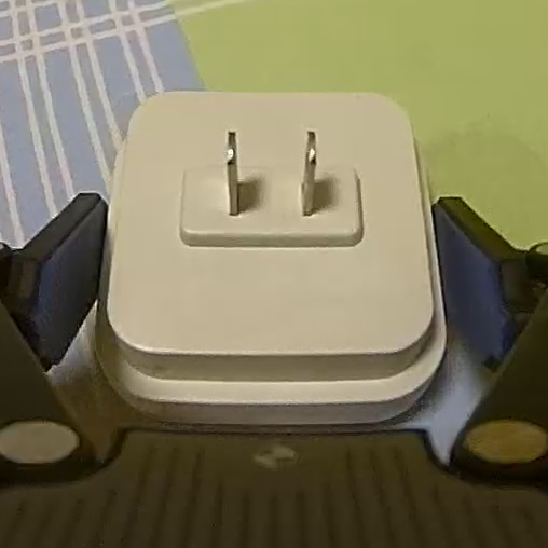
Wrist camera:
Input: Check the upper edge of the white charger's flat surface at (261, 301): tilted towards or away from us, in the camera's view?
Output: away
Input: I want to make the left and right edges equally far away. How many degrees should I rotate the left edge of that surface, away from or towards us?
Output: turn it towards us by 1°
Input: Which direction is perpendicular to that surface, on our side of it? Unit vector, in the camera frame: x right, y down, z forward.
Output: [0.00, -0.43, -0.90]
